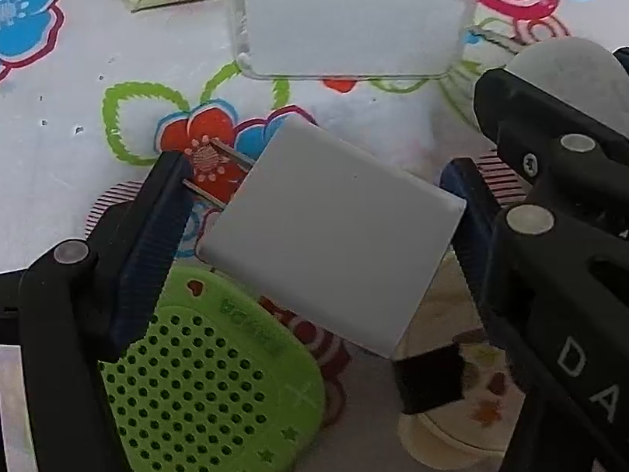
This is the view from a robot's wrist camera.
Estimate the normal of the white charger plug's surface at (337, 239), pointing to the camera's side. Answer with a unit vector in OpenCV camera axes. [-0.01, -0.25, -0.97]
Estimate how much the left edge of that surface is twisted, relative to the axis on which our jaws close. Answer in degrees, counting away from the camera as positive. 2
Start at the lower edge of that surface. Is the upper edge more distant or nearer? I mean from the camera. more distant
